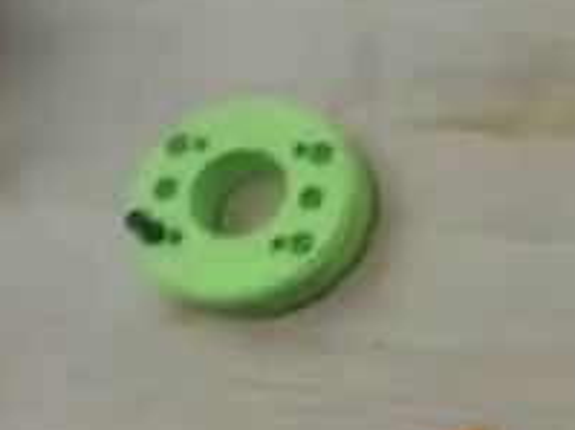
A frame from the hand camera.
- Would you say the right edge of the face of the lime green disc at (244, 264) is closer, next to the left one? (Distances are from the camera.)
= yes
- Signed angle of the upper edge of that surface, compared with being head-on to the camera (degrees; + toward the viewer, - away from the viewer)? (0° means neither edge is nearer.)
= -27
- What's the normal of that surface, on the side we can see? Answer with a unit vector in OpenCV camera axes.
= (-0.40, -0.45, -0.80)
